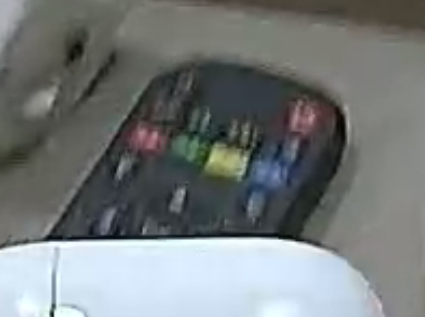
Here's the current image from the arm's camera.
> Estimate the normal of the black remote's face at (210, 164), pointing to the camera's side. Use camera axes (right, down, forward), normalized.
(-0.09, -0.67, -0.74)
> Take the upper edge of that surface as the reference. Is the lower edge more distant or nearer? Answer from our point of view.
Nearer.
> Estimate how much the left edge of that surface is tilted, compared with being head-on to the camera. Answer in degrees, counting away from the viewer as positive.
7
